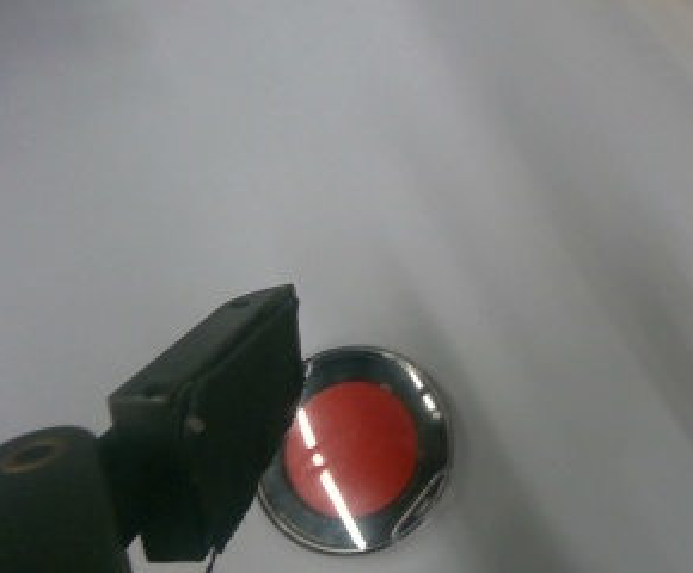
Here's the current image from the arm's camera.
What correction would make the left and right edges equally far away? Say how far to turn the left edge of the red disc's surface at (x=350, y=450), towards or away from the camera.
turn it 9 deg towards the camera
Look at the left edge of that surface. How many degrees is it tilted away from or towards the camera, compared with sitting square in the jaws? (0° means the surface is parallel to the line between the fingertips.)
3 deg towards
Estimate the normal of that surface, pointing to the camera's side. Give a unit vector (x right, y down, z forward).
[-0.15, -0.29, -0.94]
